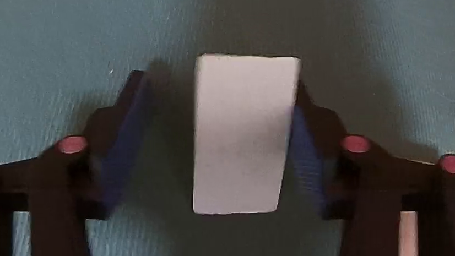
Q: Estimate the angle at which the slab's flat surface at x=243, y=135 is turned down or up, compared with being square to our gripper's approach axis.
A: up by 12 deg
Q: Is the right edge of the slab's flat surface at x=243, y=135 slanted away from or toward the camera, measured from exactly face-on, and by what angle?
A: away from the camera by 8 deg
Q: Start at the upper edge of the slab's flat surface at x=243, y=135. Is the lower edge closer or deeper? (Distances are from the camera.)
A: deeper
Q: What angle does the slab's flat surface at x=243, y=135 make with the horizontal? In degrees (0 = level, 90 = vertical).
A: 43 deg
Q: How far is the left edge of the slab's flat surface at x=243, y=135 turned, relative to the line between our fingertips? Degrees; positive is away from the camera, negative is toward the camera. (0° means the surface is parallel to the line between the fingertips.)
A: -2
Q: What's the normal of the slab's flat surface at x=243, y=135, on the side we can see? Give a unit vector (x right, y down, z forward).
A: [0.07, 0.44, -0.89]
